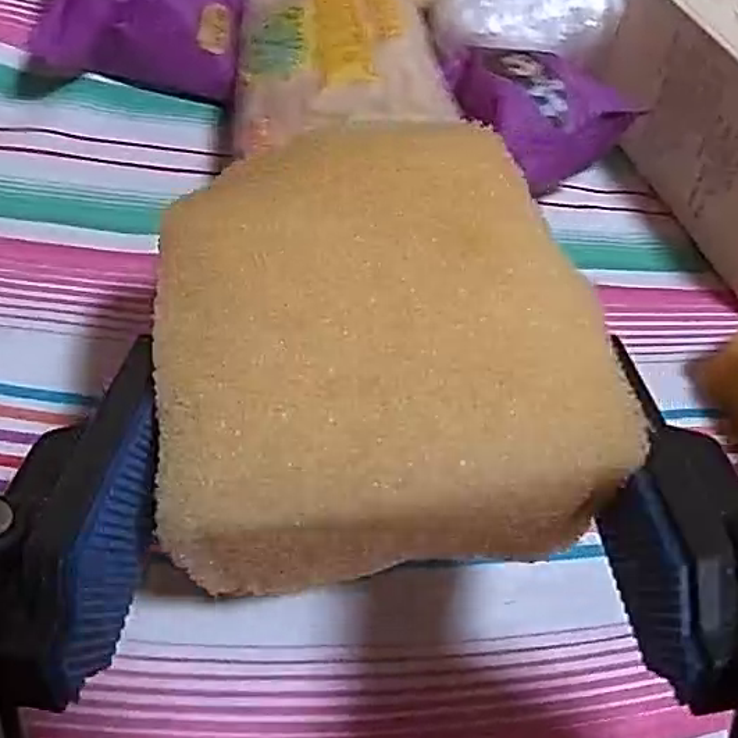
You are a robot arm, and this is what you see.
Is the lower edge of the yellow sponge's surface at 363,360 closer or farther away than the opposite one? closer
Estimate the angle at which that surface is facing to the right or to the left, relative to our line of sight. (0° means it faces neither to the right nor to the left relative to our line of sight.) 8° left
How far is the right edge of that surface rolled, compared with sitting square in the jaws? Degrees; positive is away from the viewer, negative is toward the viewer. -6
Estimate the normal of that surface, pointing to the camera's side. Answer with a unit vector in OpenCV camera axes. (-0.11, -0.56, -0.82)
